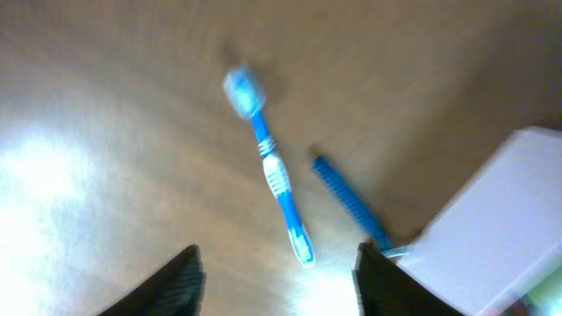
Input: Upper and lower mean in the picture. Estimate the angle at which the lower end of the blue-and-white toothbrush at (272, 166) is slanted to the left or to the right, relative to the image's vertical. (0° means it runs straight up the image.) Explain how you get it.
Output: Ends: lower (310, 265); upper (235, 67)
Result: Right by 21 deg.
